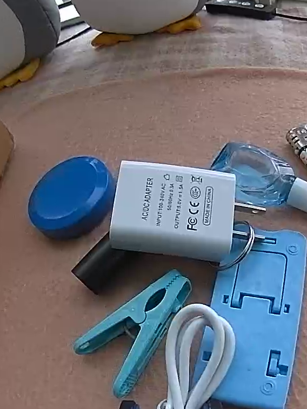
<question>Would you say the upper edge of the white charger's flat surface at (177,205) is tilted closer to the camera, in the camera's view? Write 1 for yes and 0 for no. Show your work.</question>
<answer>Normal (right, down, forward): x=0.02, y=-0.37, z=-0.93
Result: 0</answer>
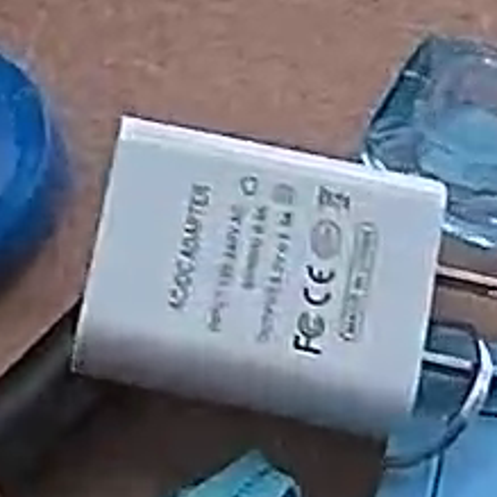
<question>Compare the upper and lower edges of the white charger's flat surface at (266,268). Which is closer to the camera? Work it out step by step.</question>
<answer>Normal (right, down, forward): x=0.14, y=-0.24, z=-0.96
Result: lower</answer>
